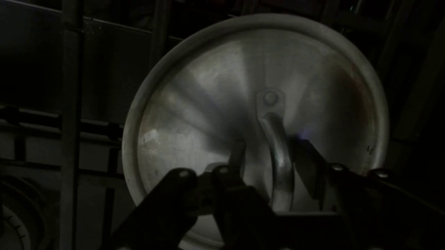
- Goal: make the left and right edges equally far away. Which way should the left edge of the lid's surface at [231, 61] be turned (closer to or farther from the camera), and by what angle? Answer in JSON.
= {"turn": "farther", "degrees": 10}
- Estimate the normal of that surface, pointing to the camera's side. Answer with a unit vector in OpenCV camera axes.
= (0.13, 0.29, -0.95)
